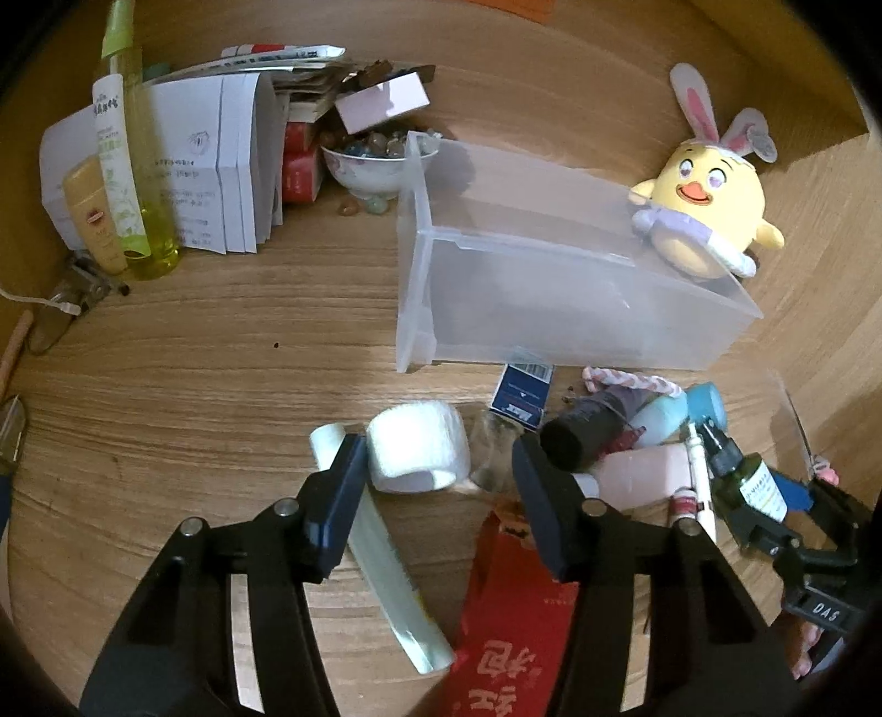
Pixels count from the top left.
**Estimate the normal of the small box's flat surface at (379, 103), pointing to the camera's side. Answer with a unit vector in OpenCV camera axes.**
[0.22, 0.58, -0.79]

